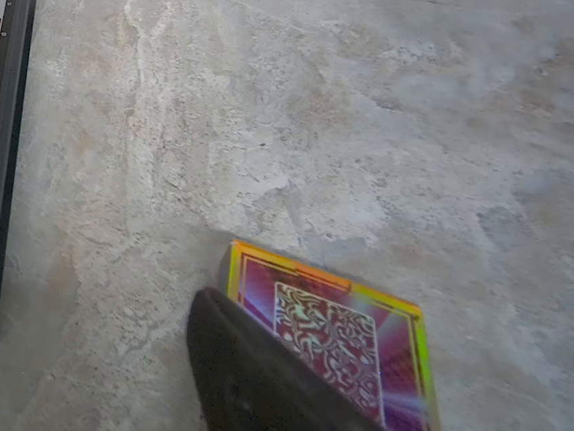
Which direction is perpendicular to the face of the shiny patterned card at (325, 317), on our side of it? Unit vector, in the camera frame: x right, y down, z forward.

x=0.27, y=-0.46, z=-0.85

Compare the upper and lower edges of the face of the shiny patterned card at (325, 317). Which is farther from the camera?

the upper edge

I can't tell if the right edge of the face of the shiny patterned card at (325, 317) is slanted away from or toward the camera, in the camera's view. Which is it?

away from the camera

